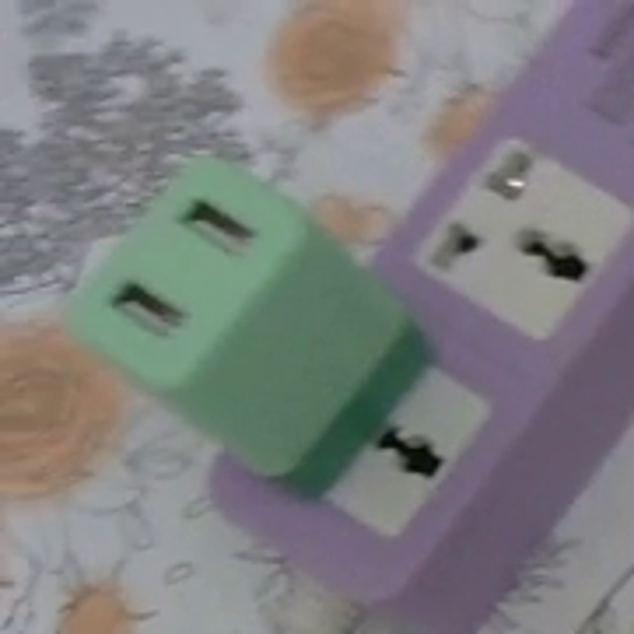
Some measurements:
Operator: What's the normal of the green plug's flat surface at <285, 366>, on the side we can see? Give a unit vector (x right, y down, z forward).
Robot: [0.64, 0.41, -0.65]
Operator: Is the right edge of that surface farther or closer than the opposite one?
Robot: farther
